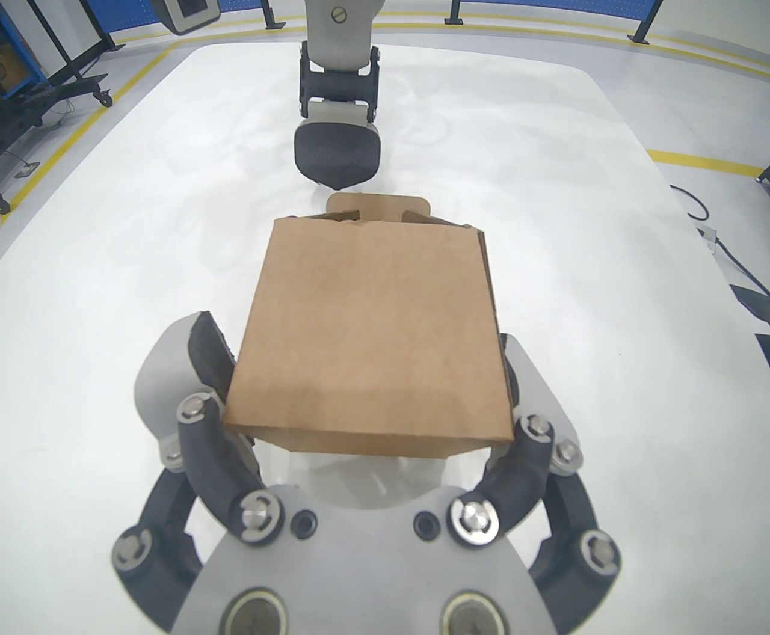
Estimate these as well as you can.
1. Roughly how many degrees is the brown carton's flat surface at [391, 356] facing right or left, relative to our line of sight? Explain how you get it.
Normal (right, down, forward): [0.06, -0.41, -0.91]
Result: Right by 5 degrees.
